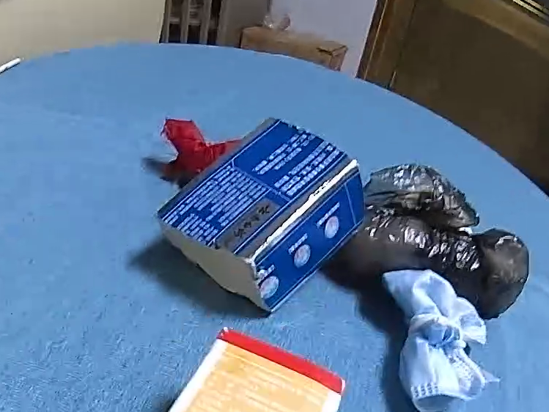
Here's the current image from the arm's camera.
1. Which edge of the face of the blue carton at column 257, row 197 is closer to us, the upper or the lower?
the lower edge
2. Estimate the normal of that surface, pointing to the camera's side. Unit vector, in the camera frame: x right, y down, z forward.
(-0.04, -0.63, -0.78)
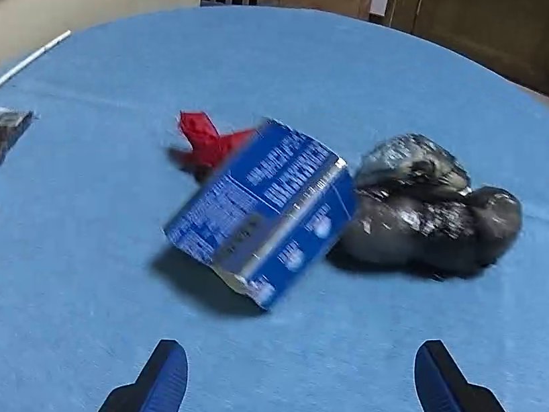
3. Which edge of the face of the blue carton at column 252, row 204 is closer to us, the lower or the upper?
the lower edge
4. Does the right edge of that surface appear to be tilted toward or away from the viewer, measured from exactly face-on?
toward the viewer
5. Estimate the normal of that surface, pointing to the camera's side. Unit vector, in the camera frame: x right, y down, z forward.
(-0.18, -0.45, -0.88)
